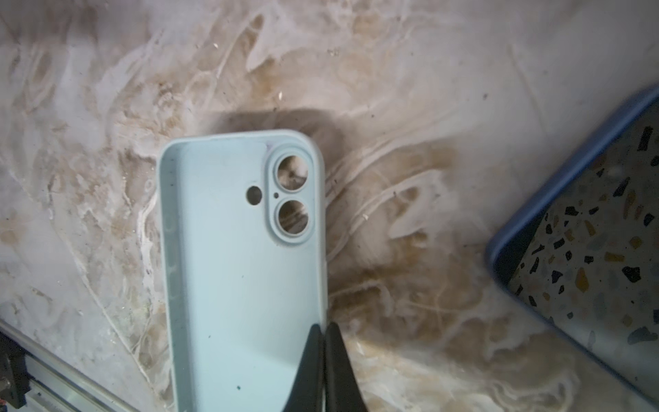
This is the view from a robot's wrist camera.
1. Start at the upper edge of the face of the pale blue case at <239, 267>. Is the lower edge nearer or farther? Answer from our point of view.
farther
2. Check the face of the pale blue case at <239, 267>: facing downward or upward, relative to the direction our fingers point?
upward
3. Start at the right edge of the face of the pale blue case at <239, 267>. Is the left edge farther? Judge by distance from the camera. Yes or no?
yes
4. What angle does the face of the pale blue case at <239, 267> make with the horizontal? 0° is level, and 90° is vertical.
6 deg
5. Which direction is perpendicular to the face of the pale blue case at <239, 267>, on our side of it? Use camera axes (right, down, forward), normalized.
(-0.25, 0.11, -0.96)
